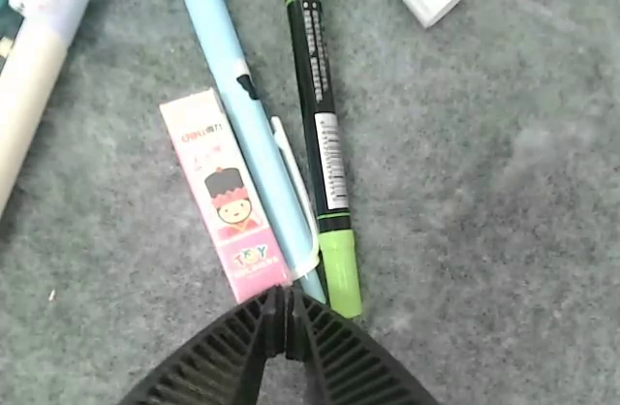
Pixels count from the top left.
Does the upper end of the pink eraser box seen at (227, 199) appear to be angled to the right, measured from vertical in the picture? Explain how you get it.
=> Ends: upper (185, 96); lower (265, 294)
Result: No
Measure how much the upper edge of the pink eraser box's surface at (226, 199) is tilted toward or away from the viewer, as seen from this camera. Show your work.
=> Normal (right, down, forward): x=0.11, y=-0.13, z=-0.99
Result: 8° away from the viewer
